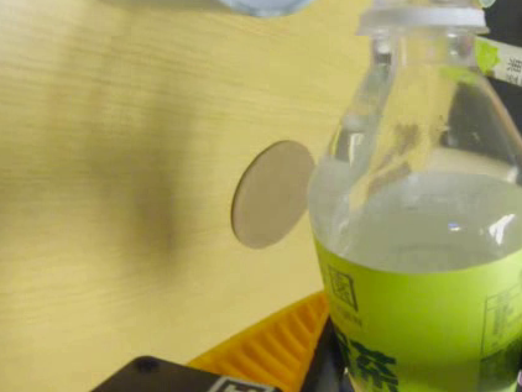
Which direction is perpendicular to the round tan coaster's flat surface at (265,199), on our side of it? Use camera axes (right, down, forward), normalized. [0.75, 0.33, -0.58]
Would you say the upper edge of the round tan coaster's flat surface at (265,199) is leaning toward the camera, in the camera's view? yes
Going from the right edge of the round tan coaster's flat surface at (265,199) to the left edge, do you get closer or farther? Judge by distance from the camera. closer
